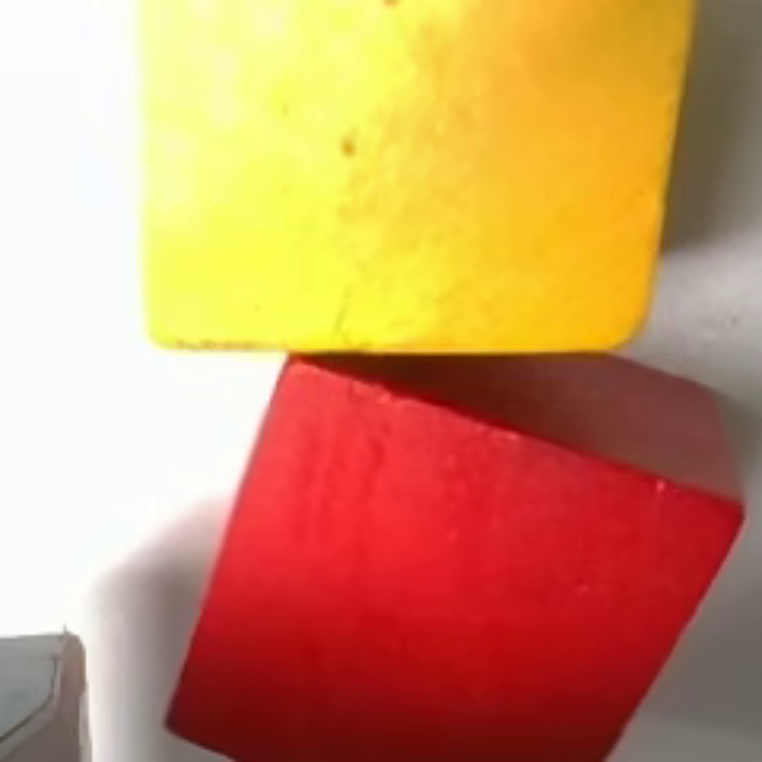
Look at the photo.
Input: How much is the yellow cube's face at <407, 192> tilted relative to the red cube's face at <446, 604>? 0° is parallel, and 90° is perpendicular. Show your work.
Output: Normal (right, down, forward): [-0.08, 0.24, -0.97]
Other normal: [-0.08, 0.21, -0.97]
Result: 2°
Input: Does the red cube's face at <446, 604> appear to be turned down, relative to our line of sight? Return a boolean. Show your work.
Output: Normal (right, down, forward): [-0.08, 0.21, -0.97]
Result: true
